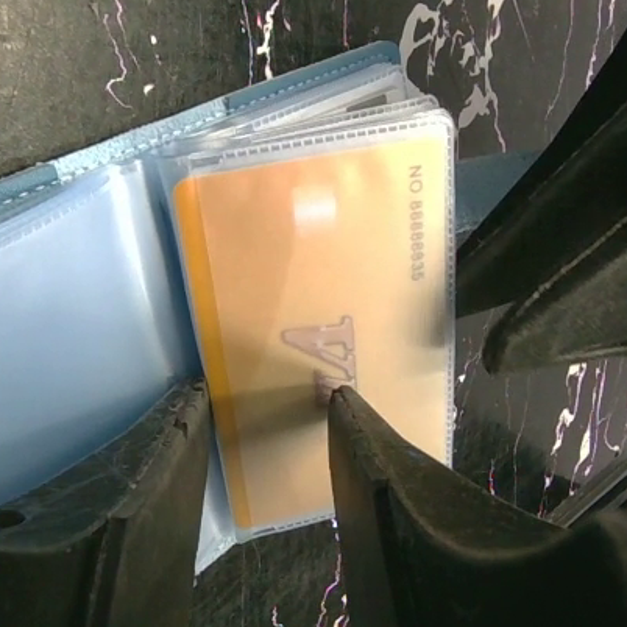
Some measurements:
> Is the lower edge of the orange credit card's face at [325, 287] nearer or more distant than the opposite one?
More distant
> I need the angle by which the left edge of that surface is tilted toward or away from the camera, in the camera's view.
Toward the camera by 20°
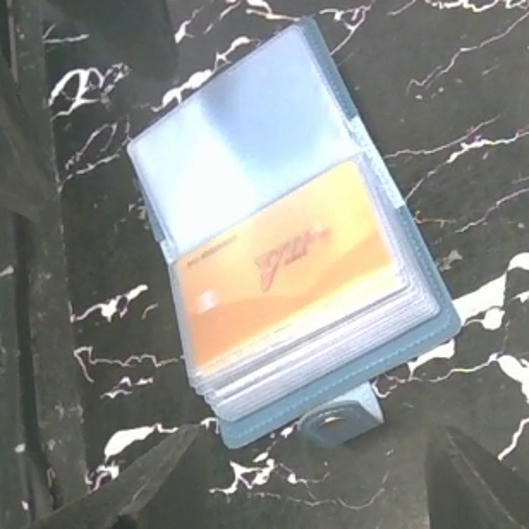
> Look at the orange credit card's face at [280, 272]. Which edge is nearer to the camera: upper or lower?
The lower edge
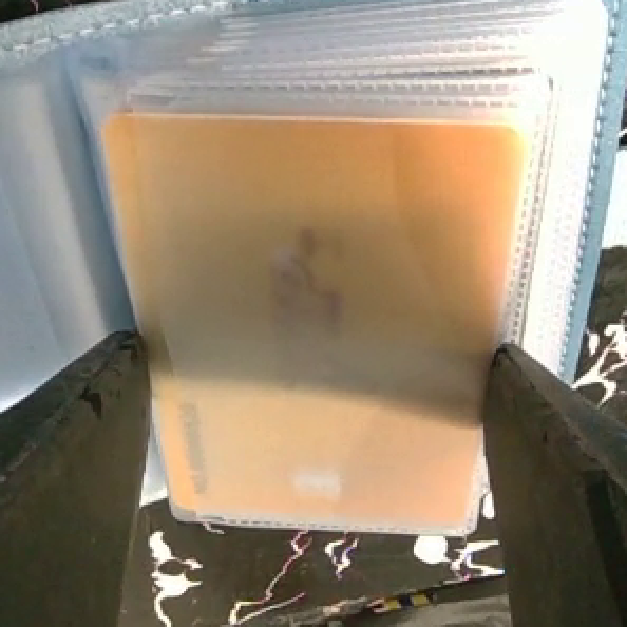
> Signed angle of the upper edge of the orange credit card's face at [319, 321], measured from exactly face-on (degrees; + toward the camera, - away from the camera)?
44
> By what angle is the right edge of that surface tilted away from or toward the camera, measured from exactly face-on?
Toward the camera by 2°
